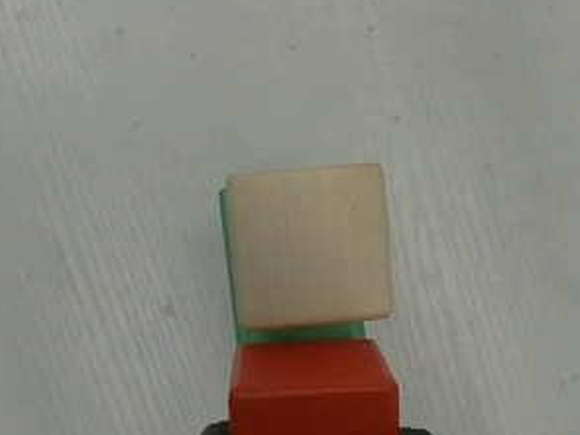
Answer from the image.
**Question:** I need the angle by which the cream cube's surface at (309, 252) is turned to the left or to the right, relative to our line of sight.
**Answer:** right by 2°

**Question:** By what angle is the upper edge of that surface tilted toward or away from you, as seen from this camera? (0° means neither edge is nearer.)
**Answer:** away by 3°

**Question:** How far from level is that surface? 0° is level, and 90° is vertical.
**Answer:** 4°

